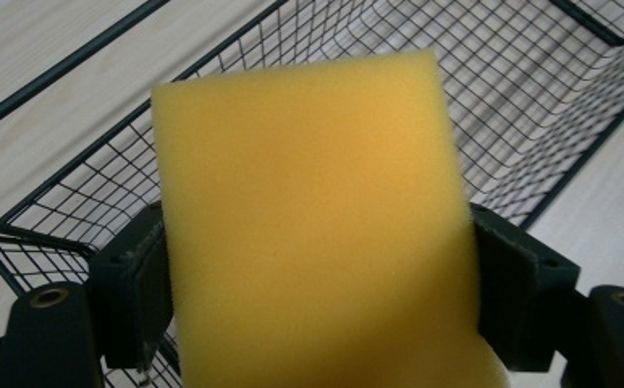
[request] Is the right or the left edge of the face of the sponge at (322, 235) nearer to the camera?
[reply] Left
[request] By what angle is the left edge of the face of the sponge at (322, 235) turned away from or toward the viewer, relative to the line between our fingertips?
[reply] Toward by 3°
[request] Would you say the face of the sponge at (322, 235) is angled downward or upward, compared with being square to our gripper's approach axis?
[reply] Up
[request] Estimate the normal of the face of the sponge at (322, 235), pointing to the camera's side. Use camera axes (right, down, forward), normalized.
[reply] (0.14, -0.09, -0.99)
